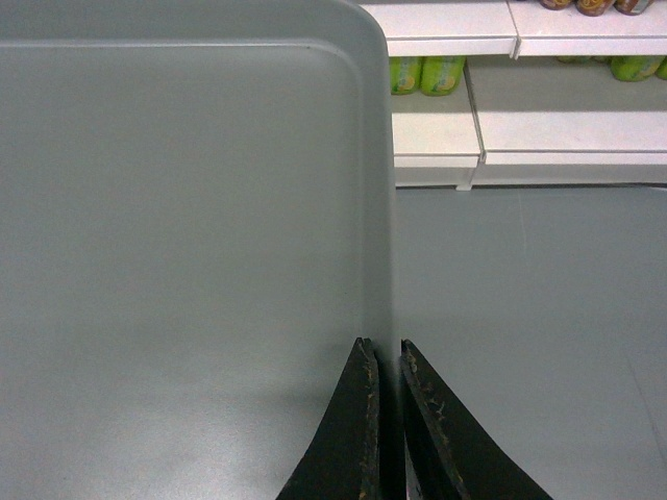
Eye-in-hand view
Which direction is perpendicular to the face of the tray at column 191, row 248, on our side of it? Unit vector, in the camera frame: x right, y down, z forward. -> [-0.02, -0.45, -0.89]
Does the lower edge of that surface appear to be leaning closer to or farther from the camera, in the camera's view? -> Closer to the camera
